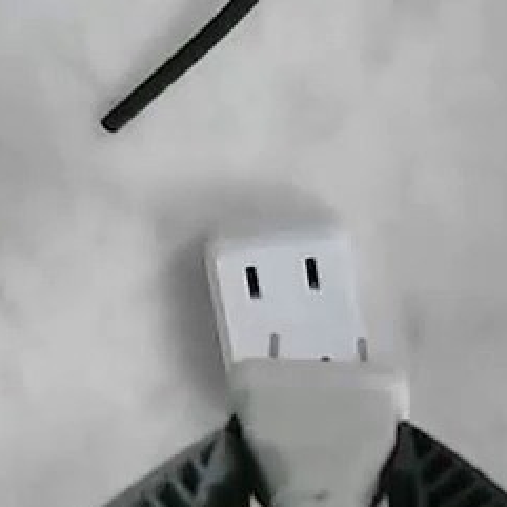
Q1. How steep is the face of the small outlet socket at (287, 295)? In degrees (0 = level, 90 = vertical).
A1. 5 degrees.

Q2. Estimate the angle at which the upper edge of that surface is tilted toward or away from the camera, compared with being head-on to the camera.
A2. 10 degrees toward.

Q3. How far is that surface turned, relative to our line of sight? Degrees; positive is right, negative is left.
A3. 8

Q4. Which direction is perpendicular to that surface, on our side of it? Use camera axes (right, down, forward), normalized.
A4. (0.11, 0.12, -0.99)

